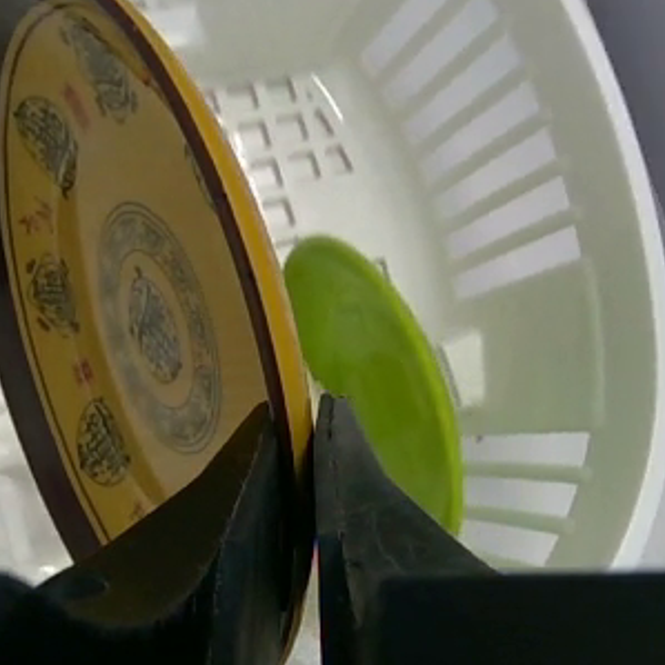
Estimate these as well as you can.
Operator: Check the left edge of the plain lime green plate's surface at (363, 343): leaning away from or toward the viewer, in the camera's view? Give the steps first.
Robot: Normal (right, down, forward): x=-0.85, y=0.13, z=-0.50
Result: Away from the viewer
